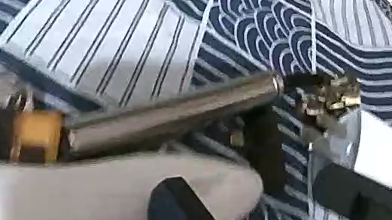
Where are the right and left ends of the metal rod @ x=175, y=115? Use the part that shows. x=283, y=81 and x=64, y=144
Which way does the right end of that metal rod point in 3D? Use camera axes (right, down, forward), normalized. [0.73, -0.20, 0.66]
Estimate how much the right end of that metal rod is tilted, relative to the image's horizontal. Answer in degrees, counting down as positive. -16
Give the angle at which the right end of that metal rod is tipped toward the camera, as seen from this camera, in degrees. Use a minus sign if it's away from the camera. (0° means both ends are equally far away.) -41
